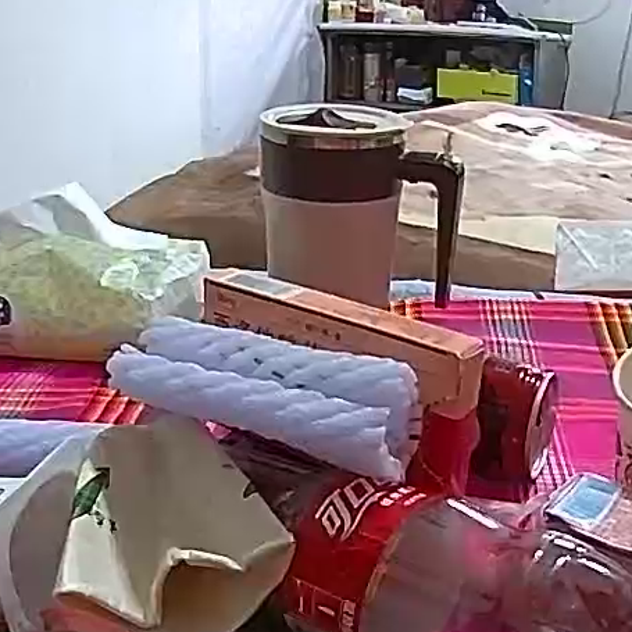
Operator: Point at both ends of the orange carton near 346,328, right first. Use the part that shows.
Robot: 487,373 and 204,286
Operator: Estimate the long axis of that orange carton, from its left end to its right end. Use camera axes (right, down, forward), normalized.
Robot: [0.80, 0.24, -0.56]
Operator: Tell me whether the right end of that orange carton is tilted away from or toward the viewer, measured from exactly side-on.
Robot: Toward the viewer.
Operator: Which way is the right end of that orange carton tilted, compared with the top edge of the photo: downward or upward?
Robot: Downward.
